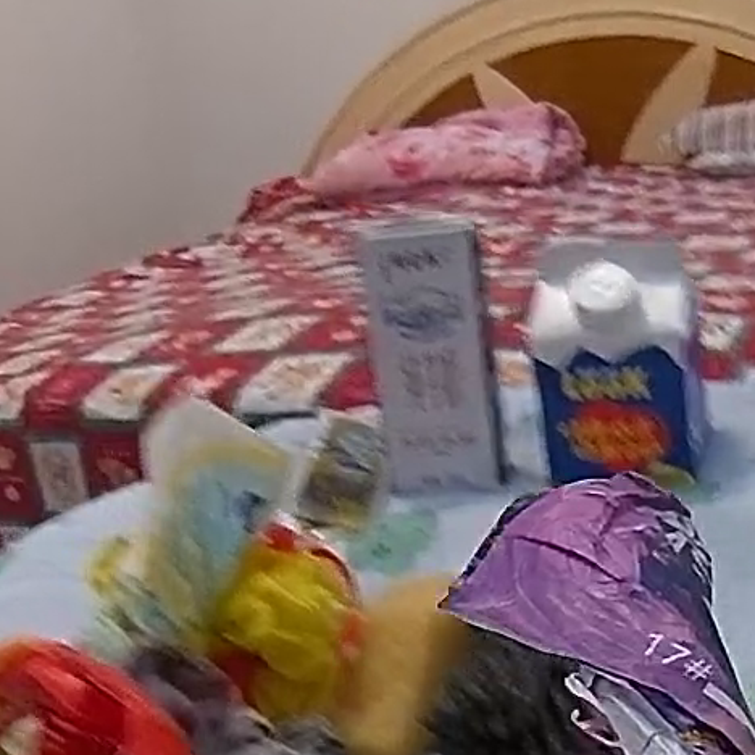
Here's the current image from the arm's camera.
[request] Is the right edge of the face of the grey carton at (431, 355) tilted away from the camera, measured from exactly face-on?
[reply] no
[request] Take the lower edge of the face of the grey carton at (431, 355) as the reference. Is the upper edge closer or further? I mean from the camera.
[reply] closer
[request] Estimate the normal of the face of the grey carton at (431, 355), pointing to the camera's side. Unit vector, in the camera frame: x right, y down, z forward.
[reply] (-0.25, 0.26, -0.93)
